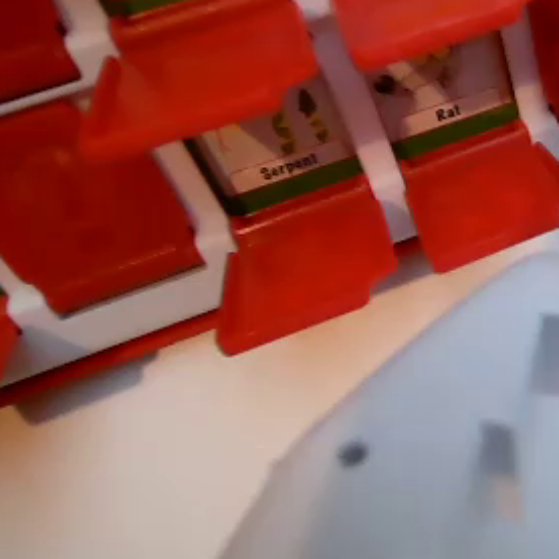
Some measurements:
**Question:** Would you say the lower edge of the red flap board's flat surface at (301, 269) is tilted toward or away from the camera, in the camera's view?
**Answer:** toward the camera

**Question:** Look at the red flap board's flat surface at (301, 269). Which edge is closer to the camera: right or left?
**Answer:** the right edge

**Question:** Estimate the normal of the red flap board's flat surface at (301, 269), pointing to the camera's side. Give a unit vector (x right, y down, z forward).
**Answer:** (-0.37, -0.78, -0.50)

